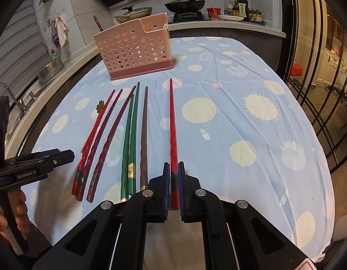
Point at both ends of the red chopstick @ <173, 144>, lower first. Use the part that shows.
<175, 210> and <170, 78>
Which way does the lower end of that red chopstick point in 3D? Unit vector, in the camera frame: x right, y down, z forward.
x=0.03, y=0.77, z=-0.63
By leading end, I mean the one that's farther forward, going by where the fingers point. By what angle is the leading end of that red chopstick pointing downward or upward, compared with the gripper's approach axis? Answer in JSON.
{"direction": "up", "degrees": 35}
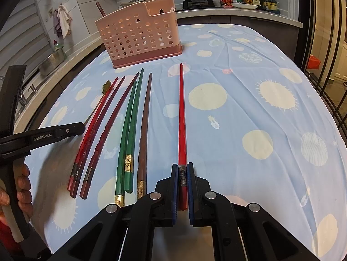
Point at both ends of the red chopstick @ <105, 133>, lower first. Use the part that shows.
<82, 198> and <139, 72>
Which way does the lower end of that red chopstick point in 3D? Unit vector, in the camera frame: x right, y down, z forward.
x=-0.14, y=0.80, z=-0.59
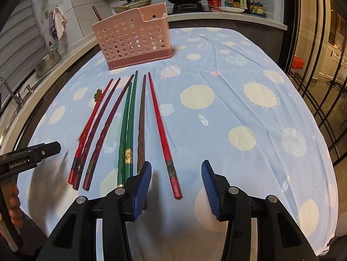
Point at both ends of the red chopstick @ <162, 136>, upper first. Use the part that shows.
<148, 72> and <179, 199>
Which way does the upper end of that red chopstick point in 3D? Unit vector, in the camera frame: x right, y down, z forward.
x=-0.23, y=-0.76, z=0.61
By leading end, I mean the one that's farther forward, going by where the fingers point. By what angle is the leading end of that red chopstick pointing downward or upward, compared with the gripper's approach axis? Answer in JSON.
{"direction": "up", "degrees": 37}
